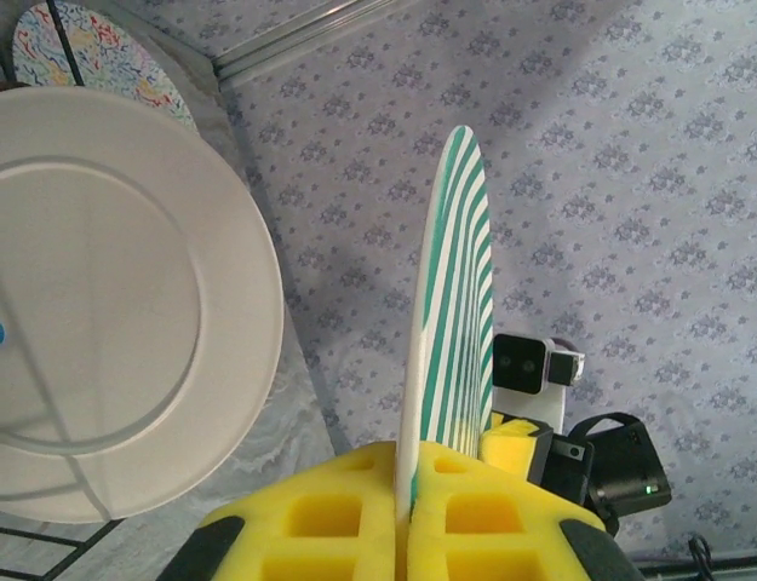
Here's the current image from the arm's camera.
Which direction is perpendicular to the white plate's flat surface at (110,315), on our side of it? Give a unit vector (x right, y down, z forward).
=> [-0.03, 0.06, -1.00]
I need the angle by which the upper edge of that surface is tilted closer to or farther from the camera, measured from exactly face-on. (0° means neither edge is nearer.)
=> Closer to the camera by 7 degrees.
